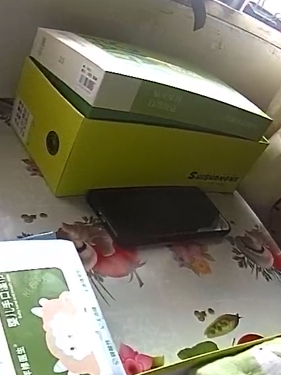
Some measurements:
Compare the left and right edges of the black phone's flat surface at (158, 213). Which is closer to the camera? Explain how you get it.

Normal (right, down, forward): (0.39, -0.73, -0.55)
Result: left

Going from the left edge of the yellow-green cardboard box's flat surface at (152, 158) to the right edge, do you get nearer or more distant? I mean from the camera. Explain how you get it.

Normal (right, down, forward): (0.46, 0.68, -0.57)
Result: more distant

